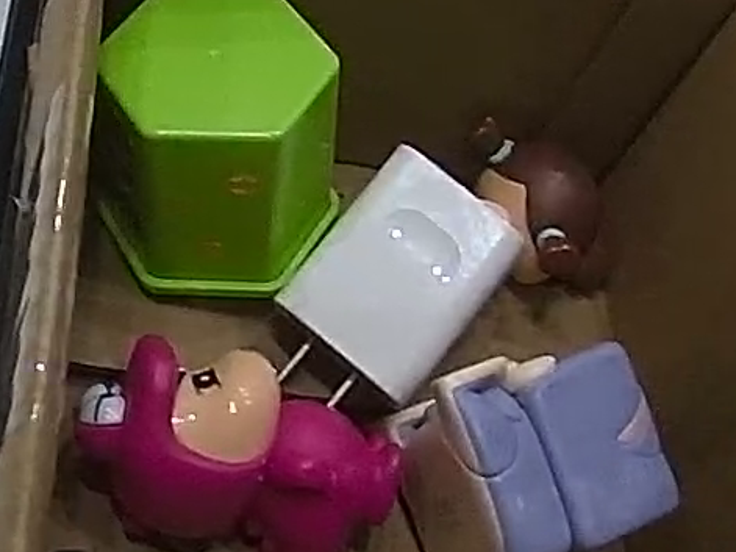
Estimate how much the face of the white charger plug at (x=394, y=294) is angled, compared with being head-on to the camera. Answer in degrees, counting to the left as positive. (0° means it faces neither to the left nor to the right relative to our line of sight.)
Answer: -13
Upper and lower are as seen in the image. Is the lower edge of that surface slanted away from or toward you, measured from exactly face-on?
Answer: Toward.
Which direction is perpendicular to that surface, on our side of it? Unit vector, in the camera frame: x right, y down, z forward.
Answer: (0.19, -0.42, -0.89)
